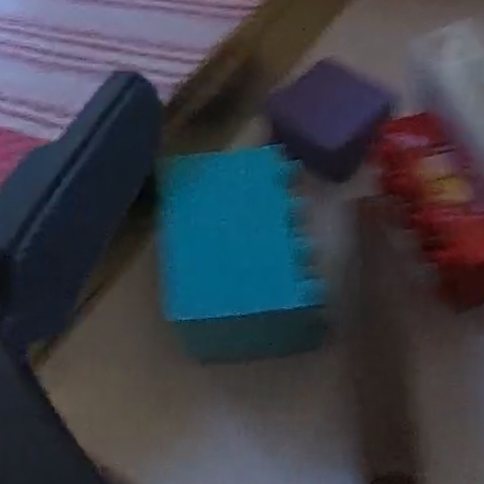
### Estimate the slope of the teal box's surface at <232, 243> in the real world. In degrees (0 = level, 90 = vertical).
3 degrees

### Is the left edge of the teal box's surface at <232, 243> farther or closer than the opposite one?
farther

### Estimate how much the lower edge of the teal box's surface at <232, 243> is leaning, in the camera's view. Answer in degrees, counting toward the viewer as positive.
33

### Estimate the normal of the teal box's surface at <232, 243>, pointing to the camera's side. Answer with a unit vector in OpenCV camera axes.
(-0.16, -0.53, -0.83)

